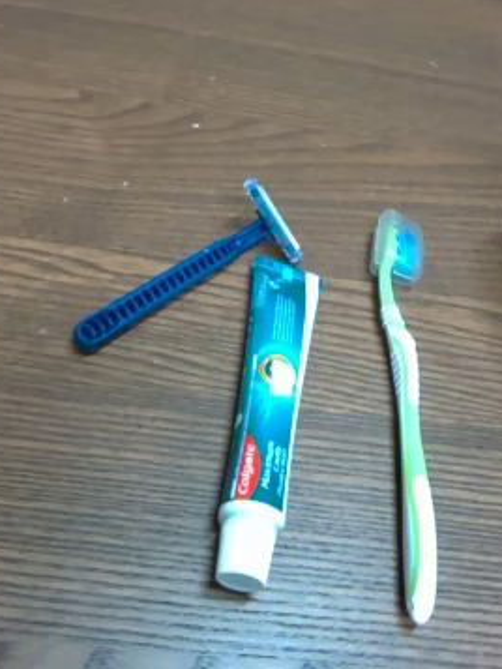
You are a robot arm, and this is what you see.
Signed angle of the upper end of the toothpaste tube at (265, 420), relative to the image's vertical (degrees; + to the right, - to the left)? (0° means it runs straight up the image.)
8
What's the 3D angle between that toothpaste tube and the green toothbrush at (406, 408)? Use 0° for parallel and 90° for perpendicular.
5 deg
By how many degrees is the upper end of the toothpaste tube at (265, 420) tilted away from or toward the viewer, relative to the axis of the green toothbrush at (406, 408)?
3 deg away from the viewer
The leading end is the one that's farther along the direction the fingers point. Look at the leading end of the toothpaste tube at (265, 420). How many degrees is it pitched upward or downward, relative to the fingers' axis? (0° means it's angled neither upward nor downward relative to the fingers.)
22 deg upward
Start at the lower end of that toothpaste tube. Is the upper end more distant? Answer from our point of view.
yes
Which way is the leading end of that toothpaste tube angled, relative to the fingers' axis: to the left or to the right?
to the right
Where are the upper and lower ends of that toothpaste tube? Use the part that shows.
(288, 260) and (240, 591)
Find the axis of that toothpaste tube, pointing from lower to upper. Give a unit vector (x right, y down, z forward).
x=0.13, y=-0.74, z=0.66
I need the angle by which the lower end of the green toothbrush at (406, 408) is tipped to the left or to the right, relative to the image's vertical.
6 deg to the right
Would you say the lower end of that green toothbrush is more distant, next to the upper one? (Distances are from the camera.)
no
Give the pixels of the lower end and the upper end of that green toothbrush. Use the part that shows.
(428, 623) and (385, 210)
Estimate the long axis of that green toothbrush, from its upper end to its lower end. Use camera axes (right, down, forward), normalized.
x=-0.07, y=0.78, z=-0.62
